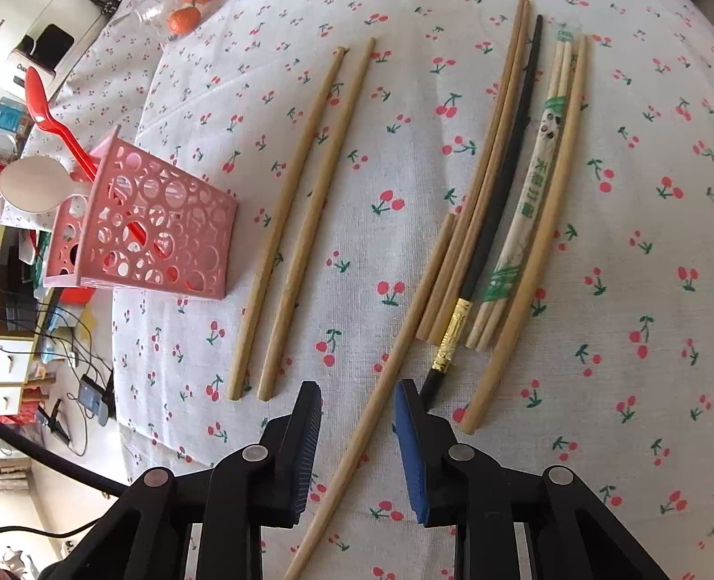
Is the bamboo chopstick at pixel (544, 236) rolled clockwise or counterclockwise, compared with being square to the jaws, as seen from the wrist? Clockwise
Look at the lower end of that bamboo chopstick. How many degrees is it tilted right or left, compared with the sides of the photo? 17° left
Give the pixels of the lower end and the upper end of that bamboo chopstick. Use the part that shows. (462, 431) and (581, 32)
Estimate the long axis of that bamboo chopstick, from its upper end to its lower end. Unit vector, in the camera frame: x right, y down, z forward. (-0.39, 0.92, 0.02)
